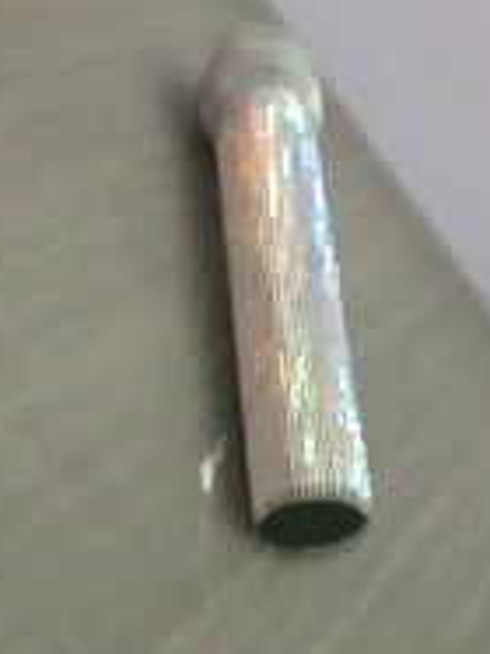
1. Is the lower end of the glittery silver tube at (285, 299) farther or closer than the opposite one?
closer
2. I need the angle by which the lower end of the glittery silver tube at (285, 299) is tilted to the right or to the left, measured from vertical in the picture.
8° right
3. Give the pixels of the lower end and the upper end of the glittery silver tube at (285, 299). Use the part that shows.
(319, 546) and (249, 33)
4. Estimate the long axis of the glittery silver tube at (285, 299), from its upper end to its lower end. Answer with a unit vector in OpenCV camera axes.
[0.07, 0.74, -0.67]
